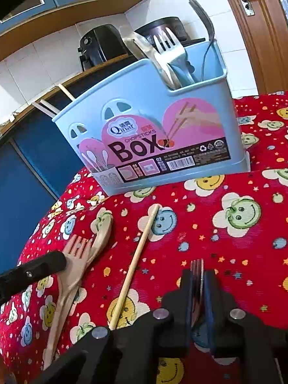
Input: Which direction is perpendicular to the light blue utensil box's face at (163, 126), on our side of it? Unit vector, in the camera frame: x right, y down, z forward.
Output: (-0.26, 0.67, -0.70)
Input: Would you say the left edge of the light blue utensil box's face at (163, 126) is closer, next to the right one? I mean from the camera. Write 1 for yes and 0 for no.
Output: 0
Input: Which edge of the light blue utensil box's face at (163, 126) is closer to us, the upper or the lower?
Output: upper
